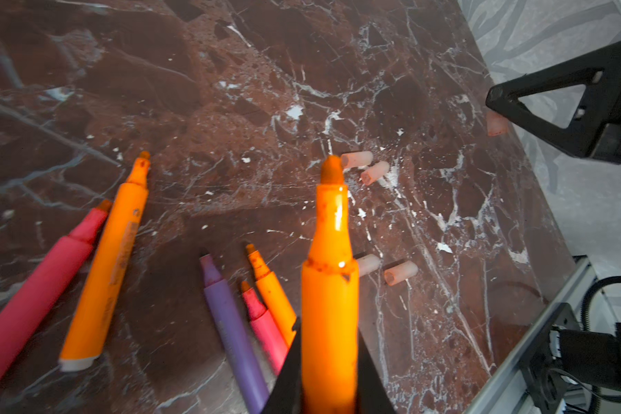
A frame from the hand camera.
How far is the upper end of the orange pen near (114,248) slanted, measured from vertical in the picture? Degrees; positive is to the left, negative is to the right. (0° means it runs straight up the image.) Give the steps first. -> Ends: upper (146,151); lower (73,371)
Result: -18
